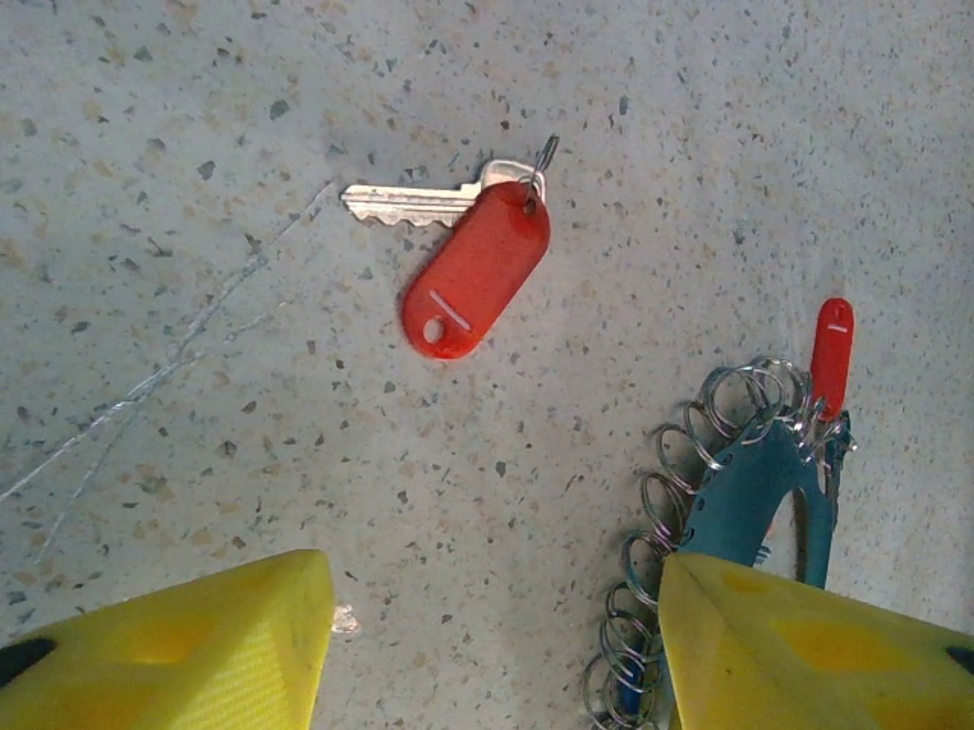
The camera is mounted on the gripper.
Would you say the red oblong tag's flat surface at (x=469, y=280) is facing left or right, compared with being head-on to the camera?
Right.
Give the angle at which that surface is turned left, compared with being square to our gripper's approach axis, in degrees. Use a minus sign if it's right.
-31
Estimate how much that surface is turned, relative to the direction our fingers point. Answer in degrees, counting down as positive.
-18
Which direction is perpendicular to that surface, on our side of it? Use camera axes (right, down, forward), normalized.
(0.48, 0.14, -0.86)
